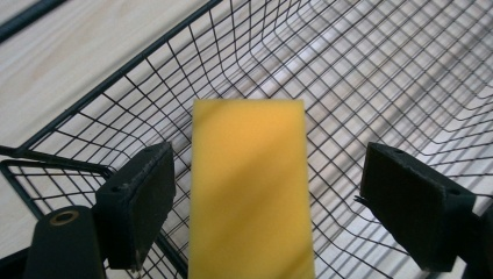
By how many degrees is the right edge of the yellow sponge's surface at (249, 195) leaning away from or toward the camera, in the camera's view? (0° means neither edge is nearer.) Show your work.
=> Normal (right, down, forward): [0.02, -0.22, -0.98]
Result: Away from the camera by 2°.
